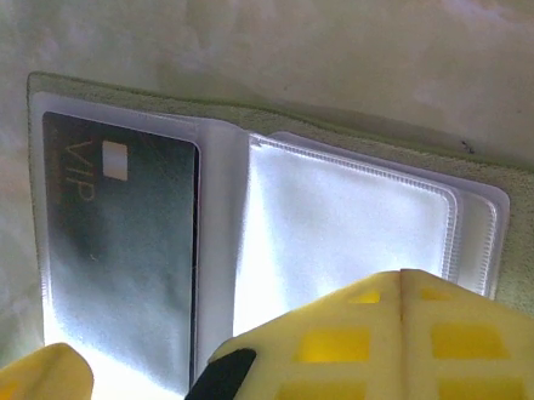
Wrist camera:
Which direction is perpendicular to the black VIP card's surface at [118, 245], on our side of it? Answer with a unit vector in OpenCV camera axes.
[-0.50, 0.37, -0.78]
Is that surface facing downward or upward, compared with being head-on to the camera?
Down.
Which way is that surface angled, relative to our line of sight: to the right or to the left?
Left.
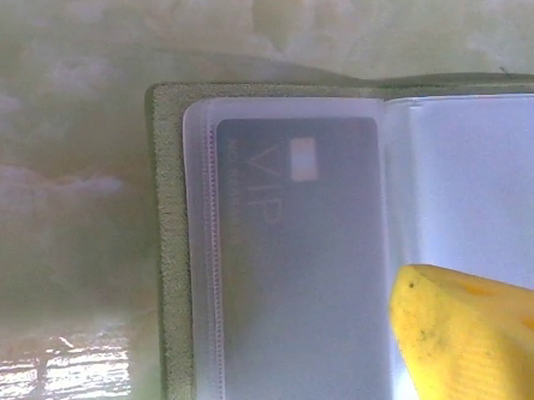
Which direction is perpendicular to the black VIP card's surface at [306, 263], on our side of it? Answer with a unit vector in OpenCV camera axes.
[0.47, 0.11, -0.88]
